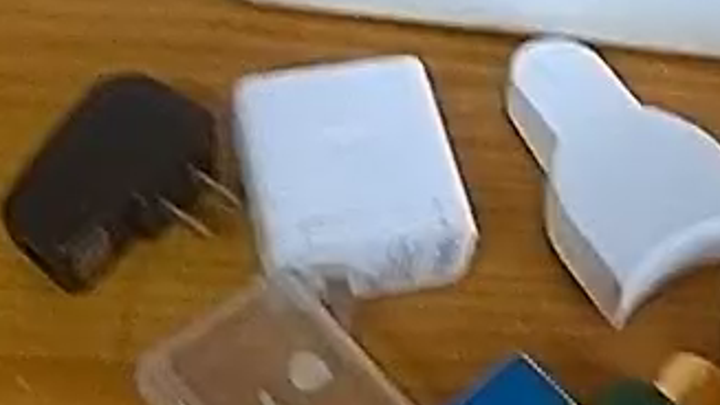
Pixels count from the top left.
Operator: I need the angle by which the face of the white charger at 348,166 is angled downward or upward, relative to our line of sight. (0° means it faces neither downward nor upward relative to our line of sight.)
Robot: Up by 33 degrees
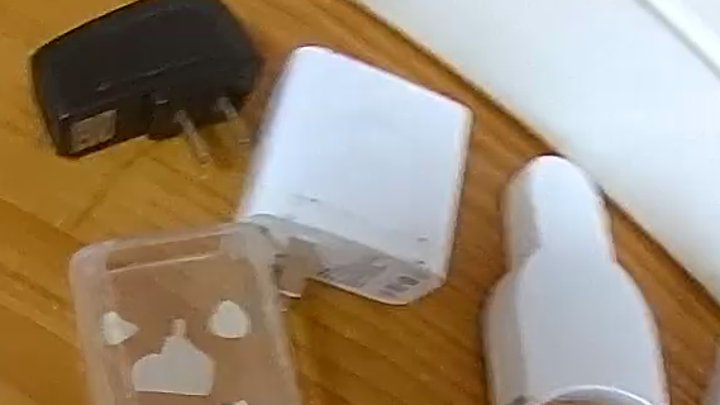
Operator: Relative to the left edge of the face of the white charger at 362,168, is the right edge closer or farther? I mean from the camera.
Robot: Farther
